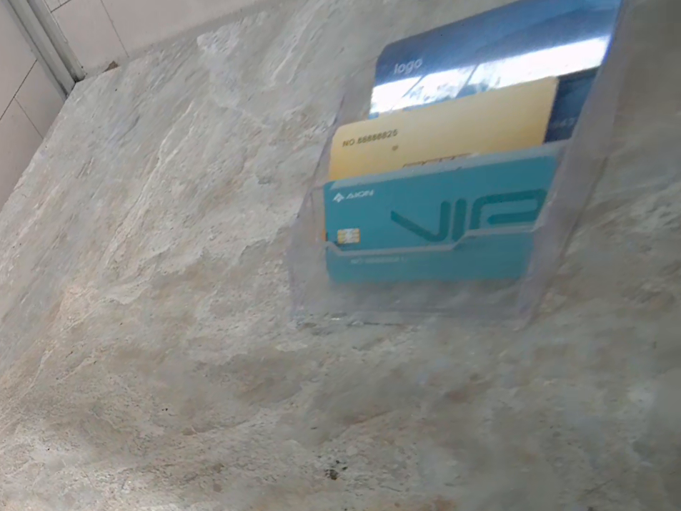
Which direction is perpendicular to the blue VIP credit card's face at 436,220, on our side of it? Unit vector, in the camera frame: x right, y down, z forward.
[-0.36, 0.45, -0.82]

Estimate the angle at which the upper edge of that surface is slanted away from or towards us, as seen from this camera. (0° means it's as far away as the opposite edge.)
Towards by 26 degrees.

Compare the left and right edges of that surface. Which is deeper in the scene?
Left.

